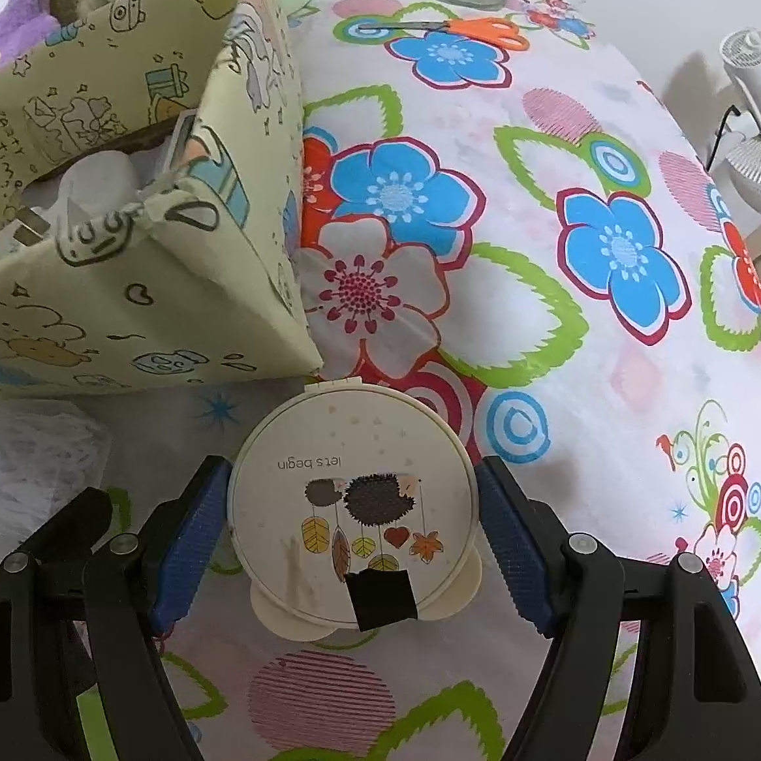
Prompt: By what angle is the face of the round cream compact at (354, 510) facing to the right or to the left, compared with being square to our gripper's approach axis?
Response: 1° left

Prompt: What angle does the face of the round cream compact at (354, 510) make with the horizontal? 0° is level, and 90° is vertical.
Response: 3°

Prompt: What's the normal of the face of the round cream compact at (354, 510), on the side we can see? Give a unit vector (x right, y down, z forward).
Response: (0.05, -0.26, -0.96)

